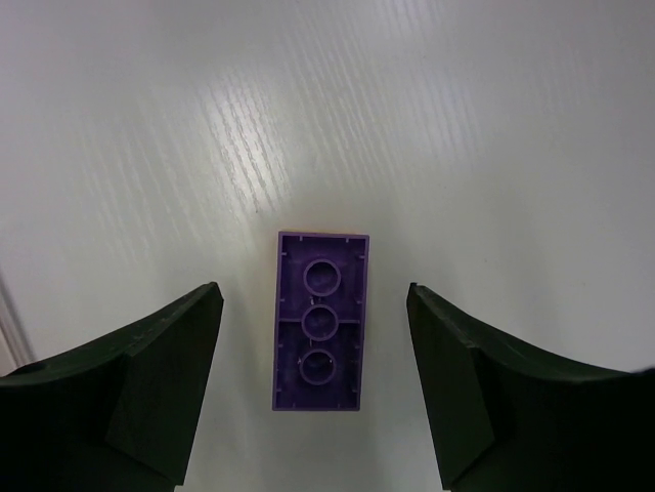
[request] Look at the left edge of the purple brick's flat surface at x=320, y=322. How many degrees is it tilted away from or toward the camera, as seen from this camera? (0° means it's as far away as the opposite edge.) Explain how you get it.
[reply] Normal (right, down, forward): (0.05, 0.05, -1.00)
Result: 2° toward
